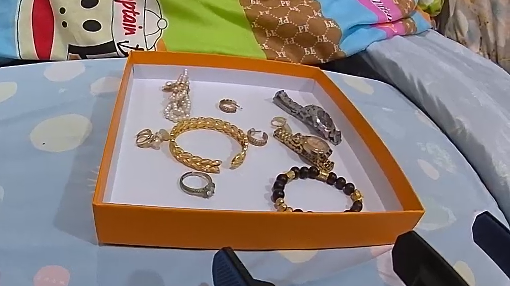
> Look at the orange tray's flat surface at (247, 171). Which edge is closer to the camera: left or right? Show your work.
Normal (right, down, forward): (0.23, -0.79, -0.57)
Result: The left edge
